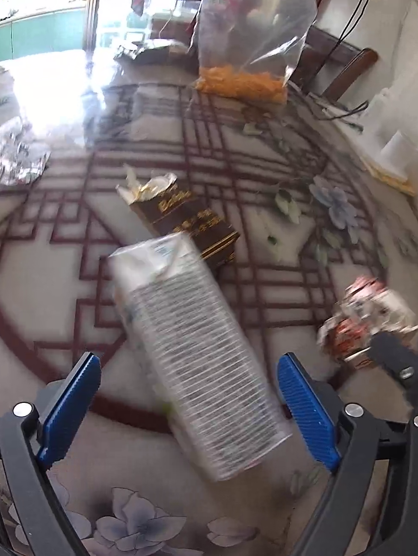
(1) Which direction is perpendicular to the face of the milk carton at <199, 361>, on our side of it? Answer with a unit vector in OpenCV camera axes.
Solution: (0.31, -0.44, -0.84)
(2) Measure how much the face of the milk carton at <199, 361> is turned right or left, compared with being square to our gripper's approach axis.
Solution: right by 18 degrees
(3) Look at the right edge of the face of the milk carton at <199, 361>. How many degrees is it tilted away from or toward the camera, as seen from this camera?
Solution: away by 17 degrees
